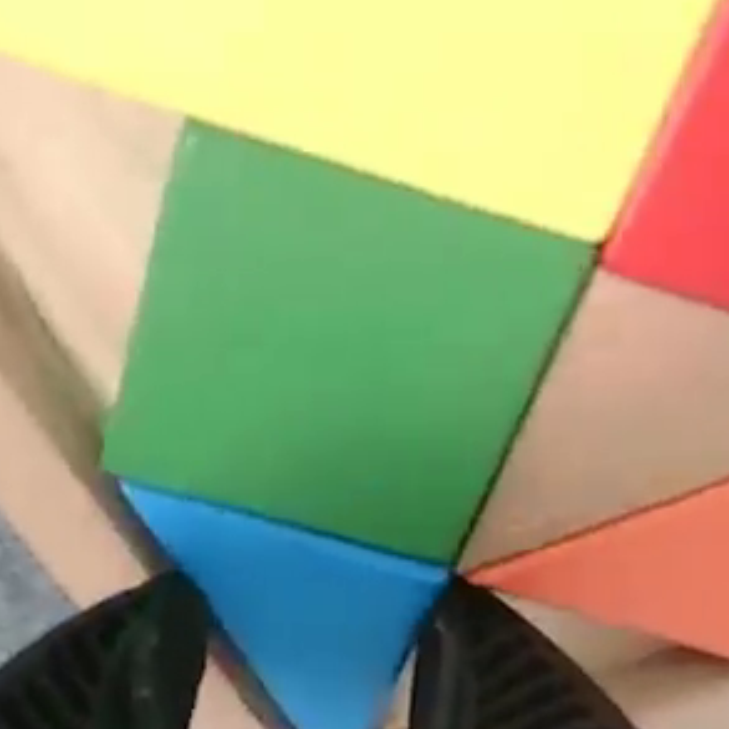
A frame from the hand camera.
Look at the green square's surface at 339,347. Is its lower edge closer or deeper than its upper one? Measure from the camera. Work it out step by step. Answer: Normal (right, down, forward): [-0.06, 0.48, -0.87]
Result: Deeper
